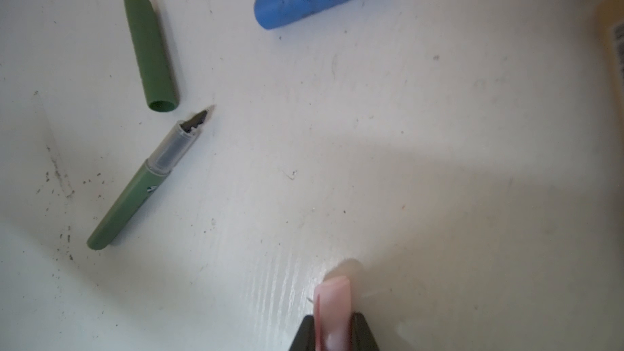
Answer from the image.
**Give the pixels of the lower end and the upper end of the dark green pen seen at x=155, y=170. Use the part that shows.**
x=89, y=248 and x=208, y=106

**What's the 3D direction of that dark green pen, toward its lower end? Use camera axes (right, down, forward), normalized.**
[-0.74, 0.60, 0.30]

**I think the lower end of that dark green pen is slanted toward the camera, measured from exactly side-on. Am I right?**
no

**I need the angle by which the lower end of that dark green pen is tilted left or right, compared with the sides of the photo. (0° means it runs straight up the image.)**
left by 40 degrees

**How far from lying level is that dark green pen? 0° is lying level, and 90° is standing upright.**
1 degree

